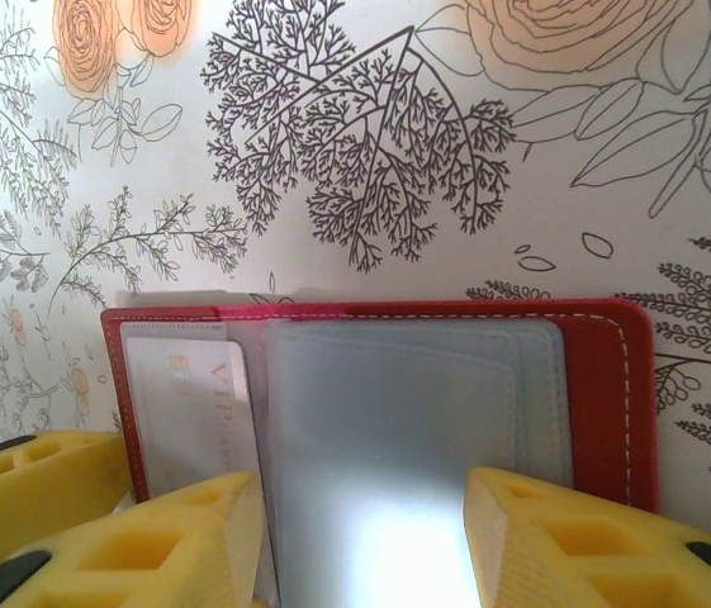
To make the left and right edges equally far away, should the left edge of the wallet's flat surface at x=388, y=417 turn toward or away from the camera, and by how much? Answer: Turn it toward the camera by 32 degrees.
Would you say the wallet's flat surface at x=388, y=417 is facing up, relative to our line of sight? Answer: Nope.
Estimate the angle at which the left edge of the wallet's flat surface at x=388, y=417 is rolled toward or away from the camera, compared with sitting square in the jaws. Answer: Away by 34 degrees.
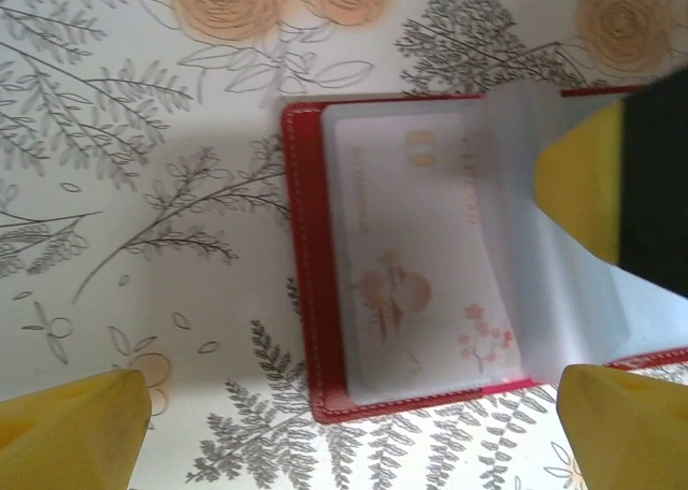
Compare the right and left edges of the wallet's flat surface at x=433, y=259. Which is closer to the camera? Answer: Left.
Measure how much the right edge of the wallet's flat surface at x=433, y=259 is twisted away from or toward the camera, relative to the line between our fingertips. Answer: Away by 6 degrees.
